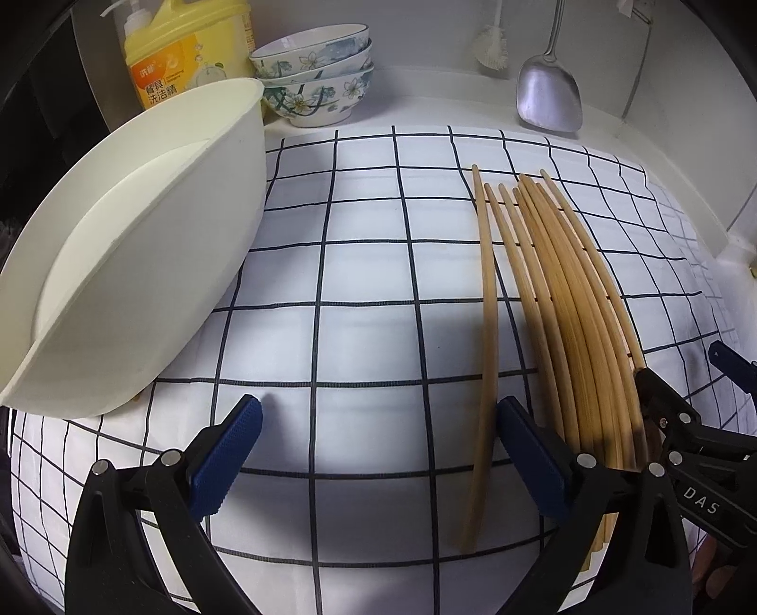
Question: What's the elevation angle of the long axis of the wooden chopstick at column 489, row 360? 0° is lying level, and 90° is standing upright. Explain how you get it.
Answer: Ends: lower column 467, row 553; upper column 476, row 165
Axis, upper to lower (right, down, forward): x=-0.17, y=0.85, z=-0.49
Up: x=-0.01, y=-0.51, z=-0.86
Result: 0°

